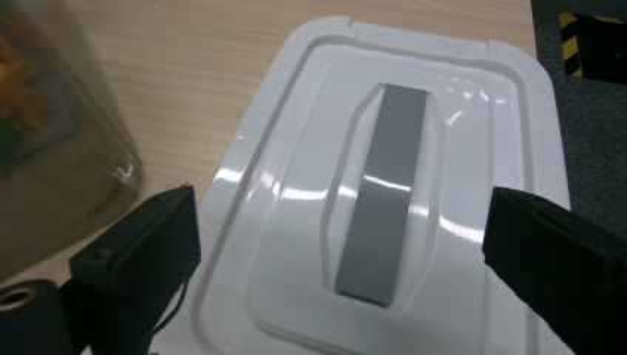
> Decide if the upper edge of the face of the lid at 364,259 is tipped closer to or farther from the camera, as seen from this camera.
farther
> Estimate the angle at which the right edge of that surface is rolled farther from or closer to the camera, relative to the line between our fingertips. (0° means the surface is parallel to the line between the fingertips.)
closer by 2 degrees
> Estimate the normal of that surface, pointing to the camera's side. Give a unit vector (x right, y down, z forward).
[-0.03, -0.51, -0.86]
